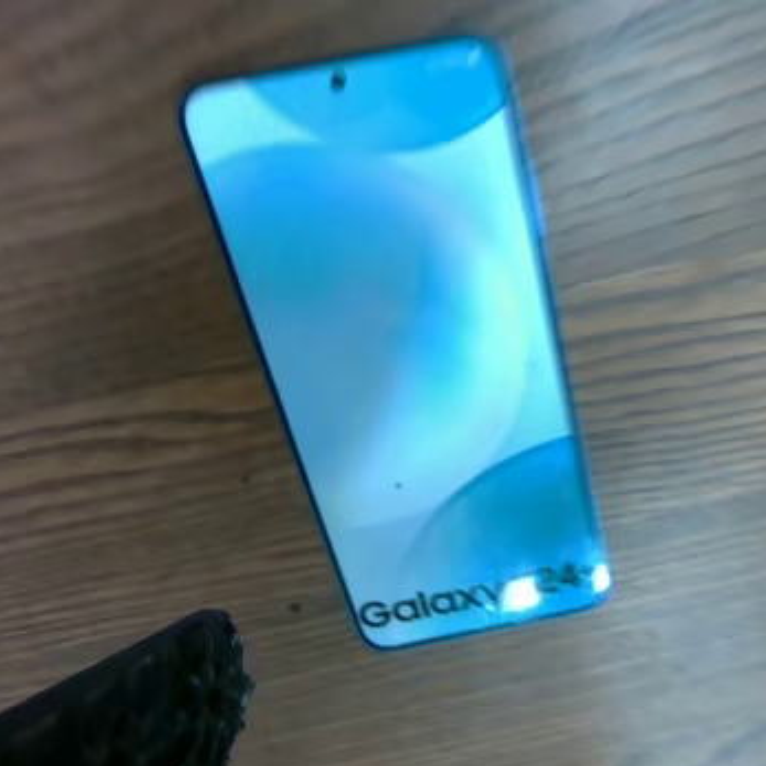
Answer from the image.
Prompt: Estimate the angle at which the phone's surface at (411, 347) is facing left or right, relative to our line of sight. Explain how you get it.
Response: Normal (right, down, forward): [-0.18, 0.33, -0.93]
Result: 9° left

